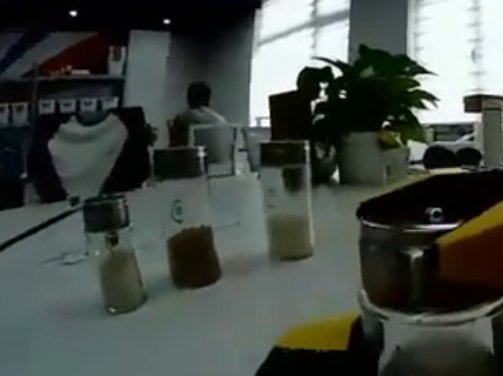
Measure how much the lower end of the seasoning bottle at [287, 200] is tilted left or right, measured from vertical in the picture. 2° right
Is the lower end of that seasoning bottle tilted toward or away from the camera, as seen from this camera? Away
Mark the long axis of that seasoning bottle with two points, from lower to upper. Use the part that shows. [291, 258] and [287, 141]
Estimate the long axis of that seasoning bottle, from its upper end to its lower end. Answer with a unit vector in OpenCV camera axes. (0.03, 0.99, 0.13)
